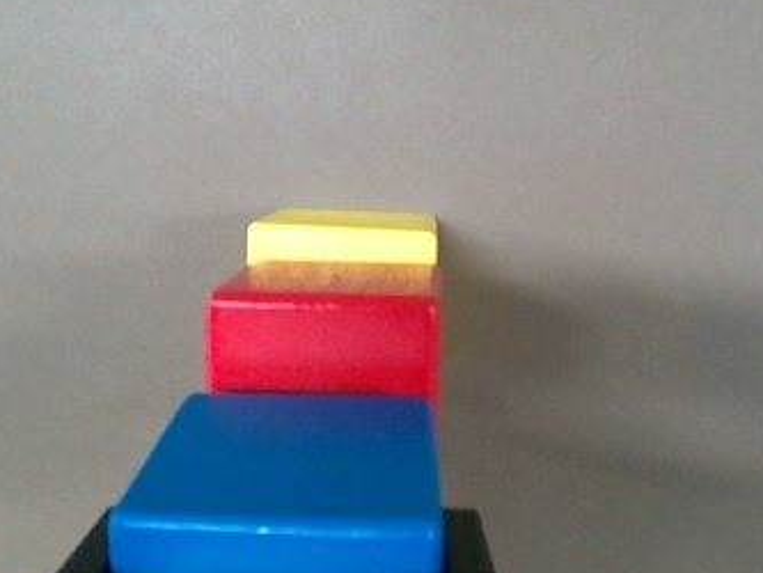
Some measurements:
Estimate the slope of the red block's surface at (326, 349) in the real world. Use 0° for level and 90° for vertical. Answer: 1°
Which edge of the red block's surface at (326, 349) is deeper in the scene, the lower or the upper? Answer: lower
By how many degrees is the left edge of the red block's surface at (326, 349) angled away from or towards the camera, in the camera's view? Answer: 8° away
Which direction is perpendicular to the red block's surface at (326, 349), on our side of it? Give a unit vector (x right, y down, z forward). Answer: x=-0.07, y=0.15, z=-0.99
